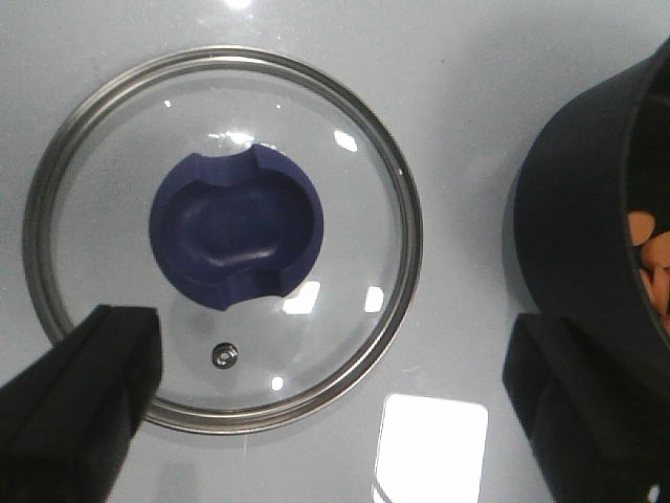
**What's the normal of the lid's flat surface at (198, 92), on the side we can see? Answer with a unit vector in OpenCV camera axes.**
(0.19, -0.06, -0.98)

